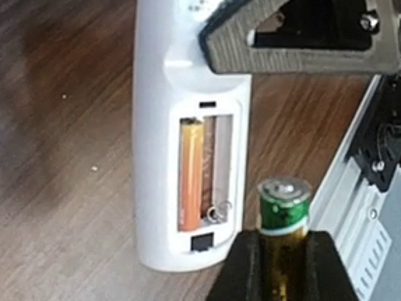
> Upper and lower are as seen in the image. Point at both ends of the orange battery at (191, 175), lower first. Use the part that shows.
(189, 230) and (193, 119)
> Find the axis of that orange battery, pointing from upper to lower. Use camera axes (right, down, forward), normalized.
(-0.05, 0.94, 0.33)
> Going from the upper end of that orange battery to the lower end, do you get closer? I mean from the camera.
No
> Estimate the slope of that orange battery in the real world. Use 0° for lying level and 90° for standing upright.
19°
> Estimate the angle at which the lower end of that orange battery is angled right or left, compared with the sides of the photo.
Left by 2°
